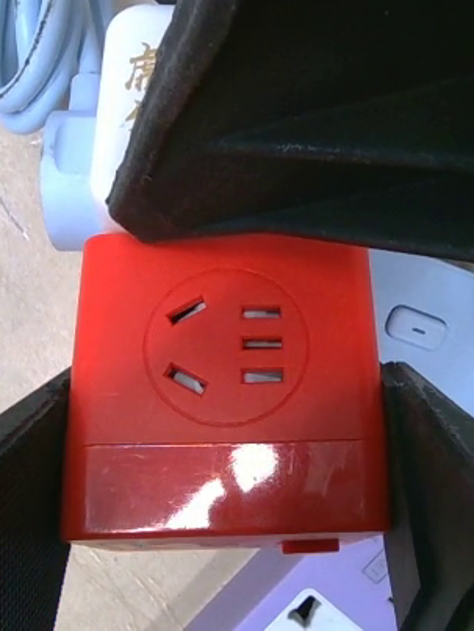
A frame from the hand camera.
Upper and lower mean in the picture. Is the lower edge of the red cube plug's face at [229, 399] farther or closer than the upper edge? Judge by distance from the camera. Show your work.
Normal (right, down, forward): x=-0.03, y=-0.28, z=-0.96
Result: closer
